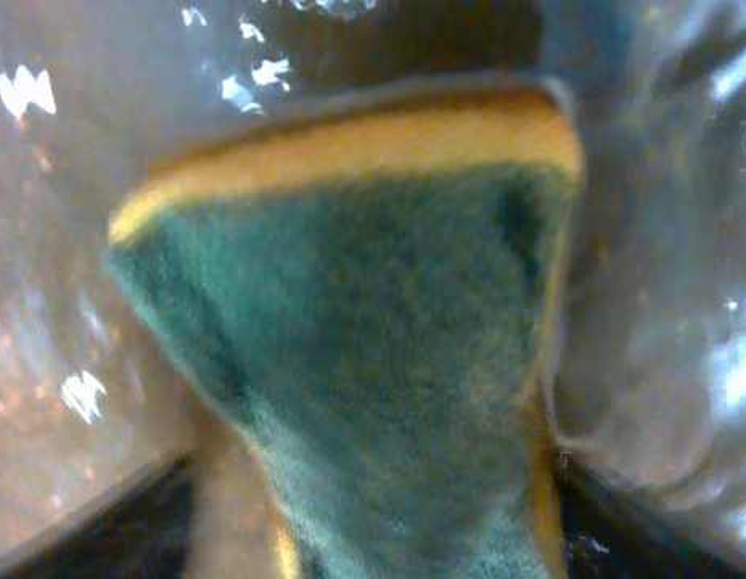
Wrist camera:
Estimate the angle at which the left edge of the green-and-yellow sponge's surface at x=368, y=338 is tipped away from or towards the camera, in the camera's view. 6 deg away
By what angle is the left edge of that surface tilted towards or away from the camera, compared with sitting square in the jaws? 5 deg away
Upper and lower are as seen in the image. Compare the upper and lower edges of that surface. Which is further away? lower
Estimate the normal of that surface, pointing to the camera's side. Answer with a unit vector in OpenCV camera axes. x=-0.09, y=0.37, z=-0.92
